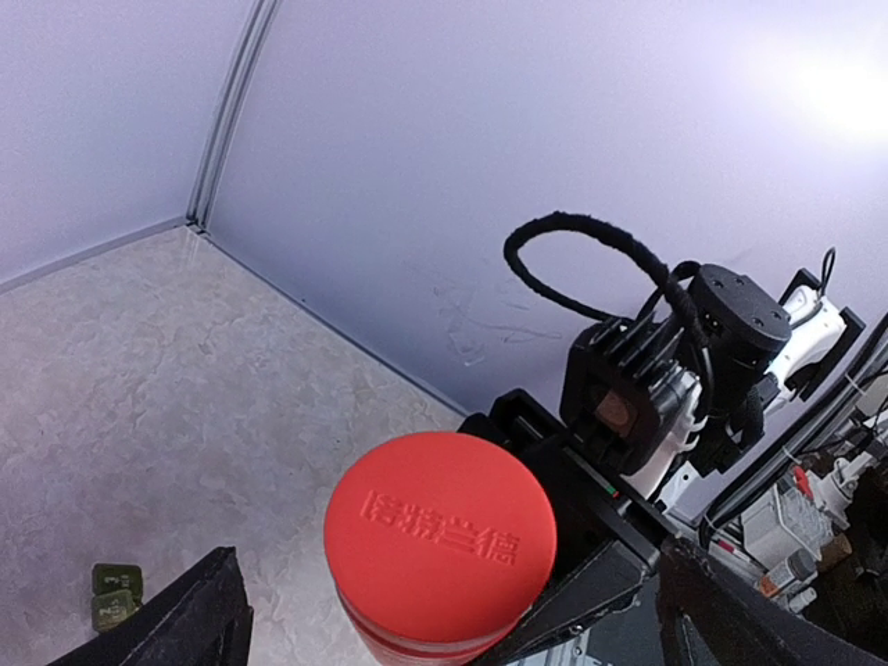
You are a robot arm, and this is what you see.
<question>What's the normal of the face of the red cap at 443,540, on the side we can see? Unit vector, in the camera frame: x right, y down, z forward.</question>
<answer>x=0.09, y=-0.59, z=-0.80</answer>
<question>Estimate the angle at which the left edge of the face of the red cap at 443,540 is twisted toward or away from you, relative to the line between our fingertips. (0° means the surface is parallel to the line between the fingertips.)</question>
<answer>Toward by 6 degrees.</answer>
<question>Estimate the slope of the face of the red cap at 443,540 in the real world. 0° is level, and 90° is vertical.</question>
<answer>28 degrees.</answer>
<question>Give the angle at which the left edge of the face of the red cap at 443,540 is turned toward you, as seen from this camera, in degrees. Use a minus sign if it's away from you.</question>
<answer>5</answer>
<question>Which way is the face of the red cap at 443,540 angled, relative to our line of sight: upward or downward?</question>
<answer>Up.</answer>
